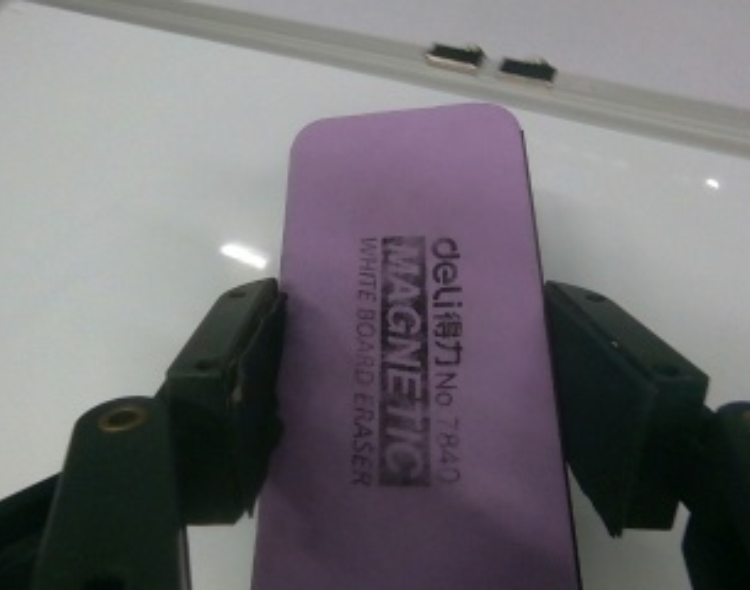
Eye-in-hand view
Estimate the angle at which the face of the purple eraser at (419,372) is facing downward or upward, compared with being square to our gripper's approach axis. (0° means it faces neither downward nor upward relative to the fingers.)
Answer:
38° up
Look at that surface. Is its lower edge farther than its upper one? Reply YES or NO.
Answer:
NO
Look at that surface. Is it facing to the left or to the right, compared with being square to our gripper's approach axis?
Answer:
Left
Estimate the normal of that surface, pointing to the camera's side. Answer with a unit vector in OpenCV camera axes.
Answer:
(-0.13, -0.35, -0.93)
